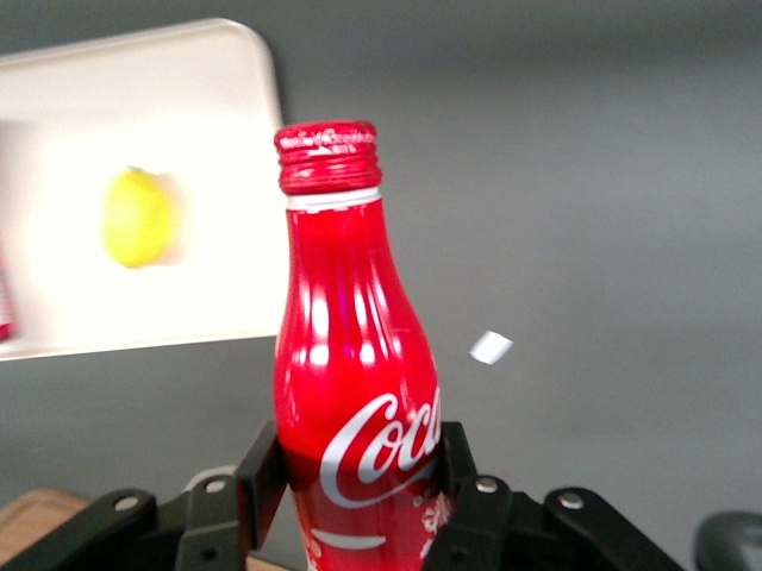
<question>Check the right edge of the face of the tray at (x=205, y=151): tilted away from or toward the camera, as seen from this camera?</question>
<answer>Toward the camera</answer>
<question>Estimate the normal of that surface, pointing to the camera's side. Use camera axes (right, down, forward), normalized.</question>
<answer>[-0.10, 0.18, -0.98]</answer>
